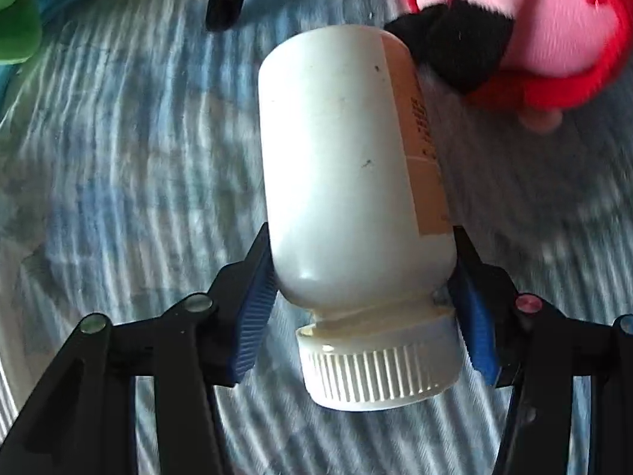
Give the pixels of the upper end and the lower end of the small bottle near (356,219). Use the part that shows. (330,26) and (385,408)
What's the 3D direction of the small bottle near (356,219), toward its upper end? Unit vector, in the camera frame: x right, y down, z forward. (-0.12, -0.99, 0.07)
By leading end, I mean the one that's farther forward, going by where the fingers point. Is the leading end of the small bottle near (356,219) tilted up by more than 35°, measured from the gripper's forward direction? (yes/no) Yes
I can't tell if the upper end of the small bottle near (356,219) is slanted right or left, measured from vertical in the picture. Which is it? Left
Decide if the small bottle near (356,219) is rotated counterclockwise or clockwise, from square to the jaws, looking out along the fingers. Counterclockwise
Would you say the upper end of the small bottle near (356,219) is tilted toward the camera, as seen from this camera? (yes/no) No
